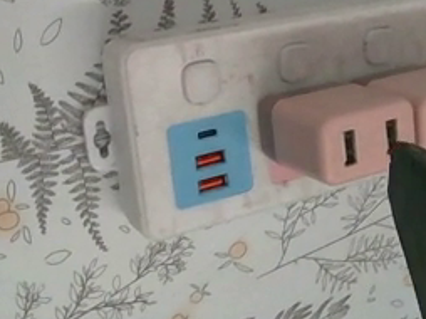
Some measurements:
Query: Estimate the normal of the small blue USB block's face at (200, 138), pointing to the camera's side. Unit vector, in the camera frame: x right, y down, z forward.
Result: [0.43, 0.25, -0.87]
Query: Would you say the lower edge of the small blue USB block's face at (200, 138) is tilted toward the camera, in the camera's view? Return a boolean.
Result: False
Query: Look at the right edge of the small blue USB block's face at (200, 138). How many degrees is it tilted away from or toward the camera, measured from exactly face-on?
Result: 25° away.
